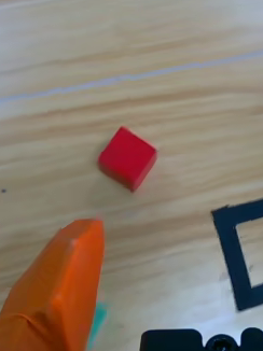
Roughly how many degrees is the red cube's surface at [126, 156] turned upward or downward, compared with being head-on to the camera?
up by 16 degrees
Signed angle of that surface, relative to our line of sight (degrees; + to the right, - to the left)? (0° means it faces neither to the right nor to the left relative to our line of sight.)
-2
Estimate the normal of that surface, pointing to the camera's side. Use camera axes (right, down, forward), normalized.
[-0.03, -0.23, -0.97]
